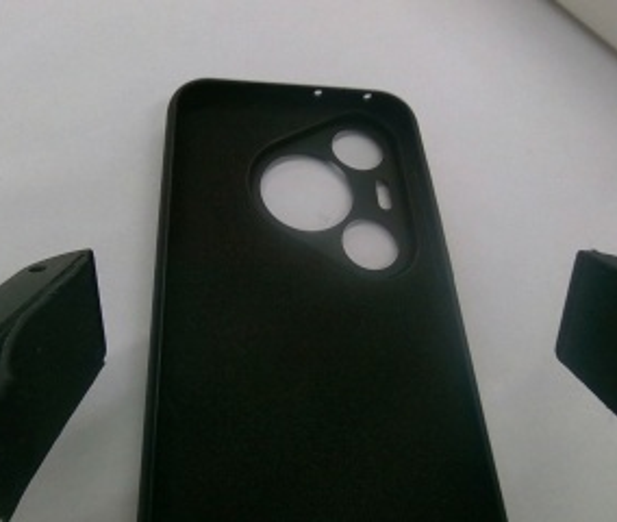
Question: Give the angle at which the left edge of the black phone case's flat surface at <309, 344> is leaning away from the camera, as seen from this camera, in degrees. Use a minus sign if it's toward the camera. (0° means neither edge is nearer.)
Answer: -12

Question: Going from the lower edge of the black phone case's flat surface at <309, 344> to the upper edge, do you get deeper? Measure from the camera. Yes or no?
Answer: yes

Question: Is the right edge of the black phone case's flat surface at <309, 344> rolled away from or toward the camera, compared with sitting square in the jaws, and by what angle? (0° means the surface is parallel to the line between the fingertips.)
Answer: away by 8°

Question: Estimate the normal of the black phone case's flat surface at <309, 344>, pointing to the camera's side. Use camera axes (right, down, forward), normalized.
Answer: x=0.19, y=-0.47, z=-0.86

